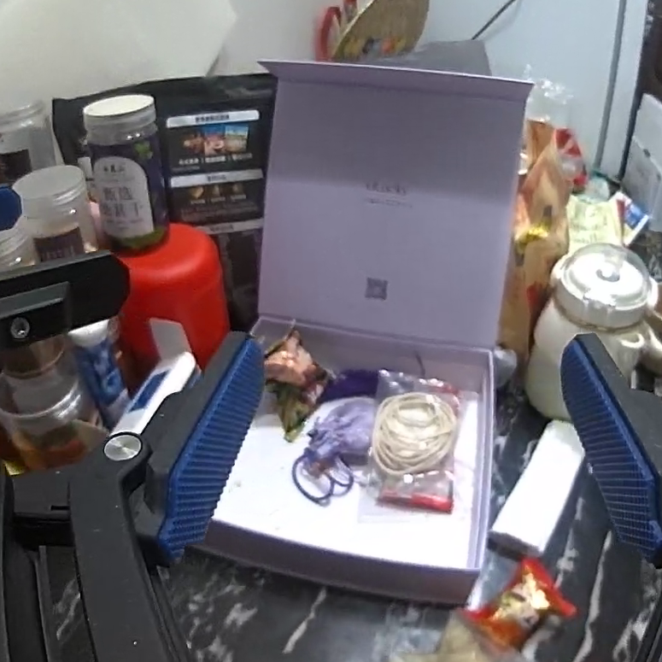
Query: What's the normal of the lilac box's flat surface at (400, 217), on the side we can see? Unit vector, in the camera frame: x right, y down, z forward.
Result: [-0.25, 0.31, -0.92]
